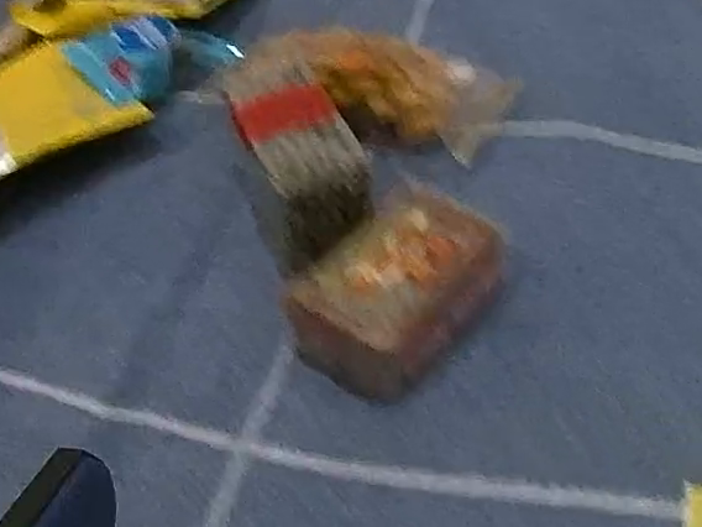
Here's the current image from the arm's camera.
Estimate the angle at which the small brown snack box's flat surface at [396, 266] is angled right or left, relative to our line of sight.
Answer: Left by 2°
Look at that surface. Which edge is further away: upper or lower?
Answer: Upper
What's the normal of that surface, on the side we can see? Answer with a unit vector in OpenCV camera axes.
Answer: [-0.07, -0.65, -0.76]
